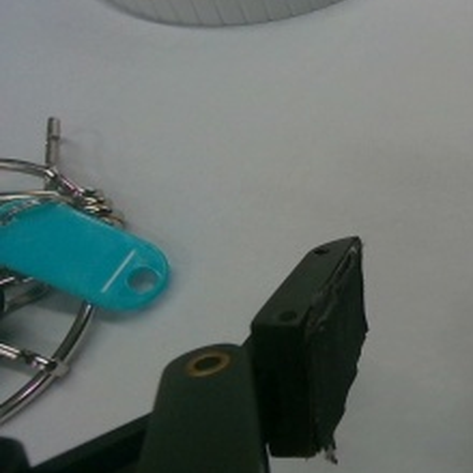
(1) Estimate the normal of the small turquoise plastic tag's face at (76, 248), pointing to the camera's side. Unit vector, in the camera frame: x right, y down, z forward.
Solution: [-0.06, -0.31, -0.95]
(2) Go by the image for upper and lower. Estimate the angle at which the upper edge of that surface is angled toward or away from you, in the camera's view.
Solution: Away from me by 18°.
